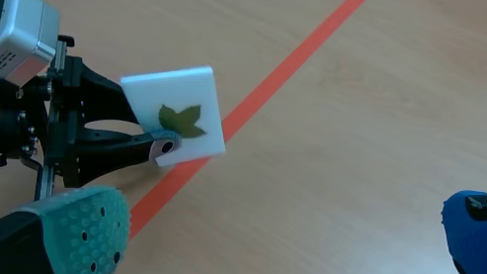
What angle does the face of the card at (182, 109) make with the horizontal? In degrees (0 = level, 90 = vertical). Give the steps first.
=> Normal (right, down, forward): (0.16, 0.68, -0.72)
Up: (-0.09, -0.64, -0.77)
Result: 84°
